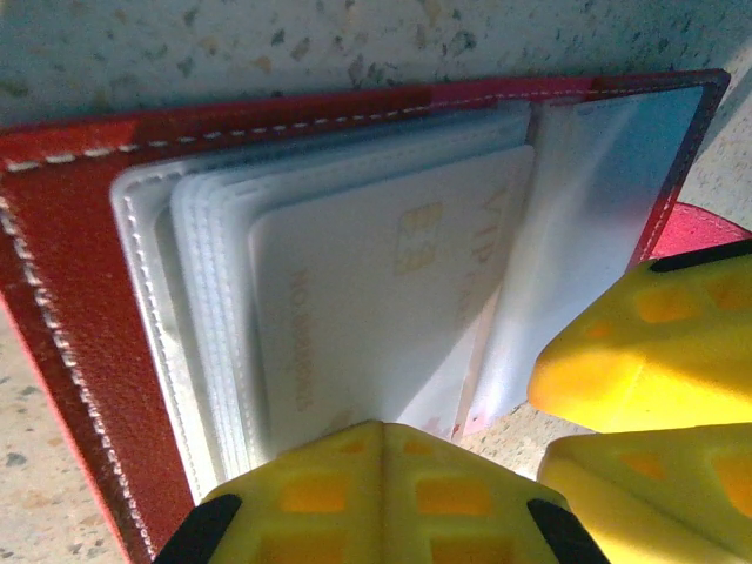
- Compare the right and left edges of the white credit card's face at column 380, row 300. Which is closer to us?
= Left
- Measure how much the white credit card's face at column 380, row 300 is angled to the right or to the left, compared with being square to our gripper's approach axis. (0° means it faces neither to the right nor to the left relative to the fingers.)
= Right by 40 deg
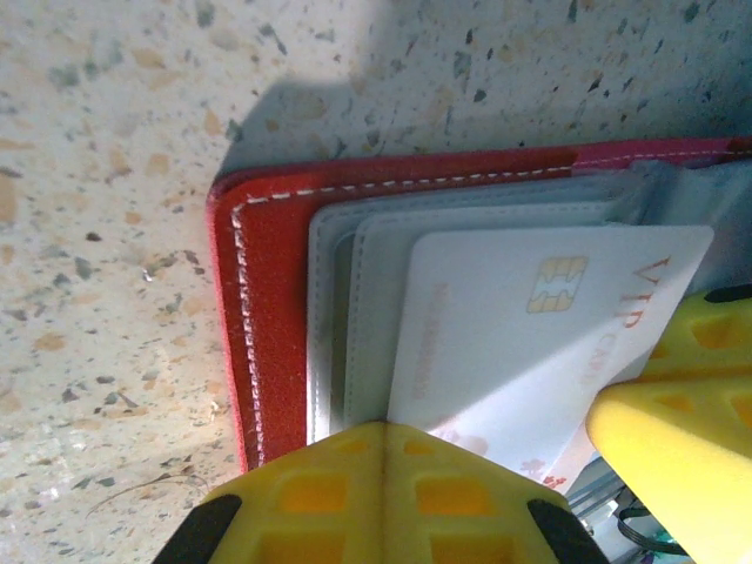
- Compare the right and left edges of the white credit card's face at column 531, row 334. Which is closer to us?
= Left
